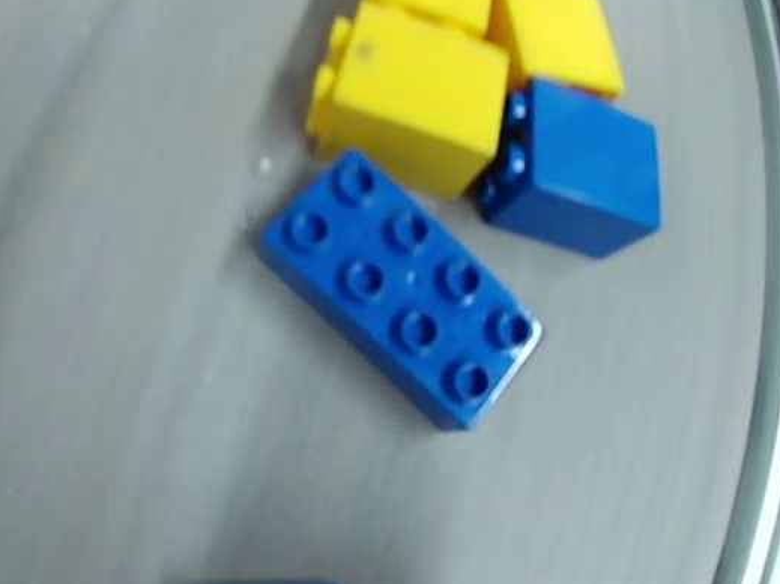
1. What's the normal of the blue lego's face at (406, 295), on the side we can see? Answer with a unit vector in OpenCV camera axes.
(0.21, -0.21, -0.96)
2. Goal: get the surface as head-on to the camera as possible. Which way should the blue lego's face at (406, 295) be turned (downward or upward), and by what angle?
Turn it 12° down.
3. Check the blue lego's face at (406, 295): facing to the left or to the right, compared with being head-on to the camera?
Right.
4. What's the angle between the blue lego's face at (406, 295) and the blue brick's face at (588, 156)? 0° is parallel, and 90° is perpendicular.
3°.
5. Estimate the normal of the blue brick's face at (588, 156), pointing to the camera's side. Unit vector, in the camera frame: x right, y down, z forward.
(0.23, -0.16, -0.96)
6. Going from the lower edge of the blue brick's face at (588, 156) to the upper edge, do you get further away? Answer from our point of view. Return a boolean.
True
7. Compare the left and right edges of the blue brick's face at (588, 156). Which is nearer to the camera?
Left.
